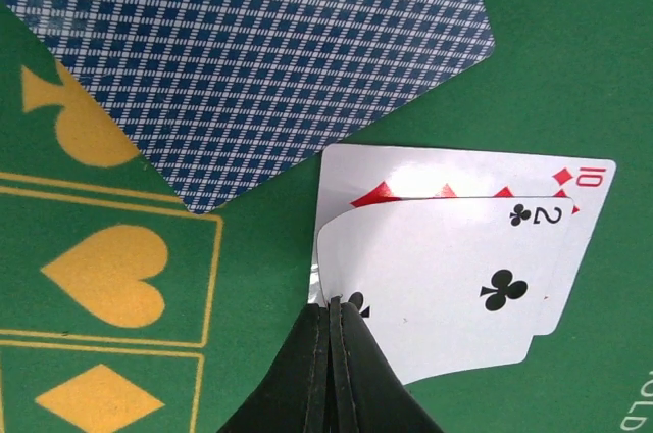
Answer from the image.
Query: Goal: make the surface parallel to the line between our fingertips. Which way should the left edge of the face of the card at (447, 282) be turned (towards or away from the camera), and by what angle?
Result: turn it 10° away from the camera
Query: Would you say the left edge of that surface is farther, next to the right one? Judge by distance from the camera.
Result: no
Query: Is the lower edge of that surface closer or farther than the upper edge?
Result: farther
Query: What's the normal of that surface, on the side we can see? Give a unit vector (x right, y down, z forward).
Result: [0.16, 0.43, -0.89]
